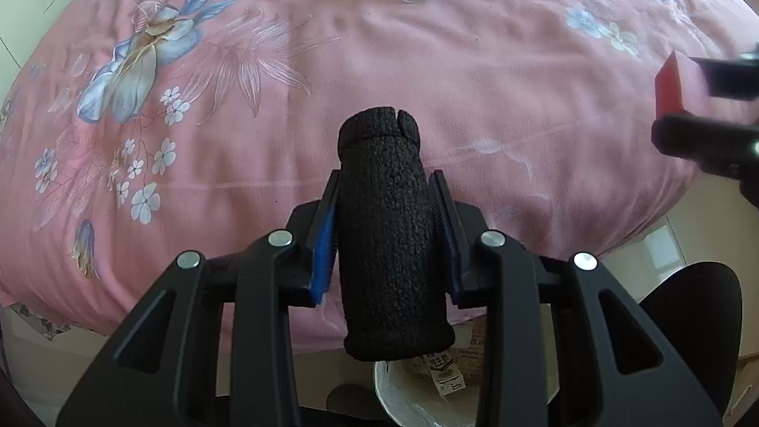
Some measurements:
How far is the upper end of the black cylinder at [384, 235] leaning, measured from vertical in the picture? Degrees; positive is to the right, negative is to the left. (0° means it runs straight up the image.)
-5
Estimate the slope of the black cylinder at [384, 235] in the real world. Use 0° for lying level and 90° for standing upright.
3°.
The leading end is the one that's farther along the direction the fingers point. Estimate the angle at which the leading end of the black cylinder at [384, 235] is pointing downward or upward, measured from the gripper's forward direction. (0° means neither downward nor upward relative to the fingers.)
33° upward.
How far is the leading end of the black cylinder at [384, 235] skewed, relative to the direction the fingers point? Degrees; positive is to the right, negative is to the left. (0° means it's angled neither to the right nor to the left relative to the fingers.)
-6
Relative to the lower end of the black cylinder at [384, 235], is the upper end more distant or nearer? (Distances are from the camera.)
More distant.
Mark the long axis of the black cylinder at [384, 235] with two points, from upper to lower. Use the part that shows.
[374, 107] and [396, 359]
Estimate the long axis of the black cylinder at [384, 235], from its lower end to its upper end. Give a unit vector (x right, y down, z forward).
[-0.07, -0.93, 0.37]
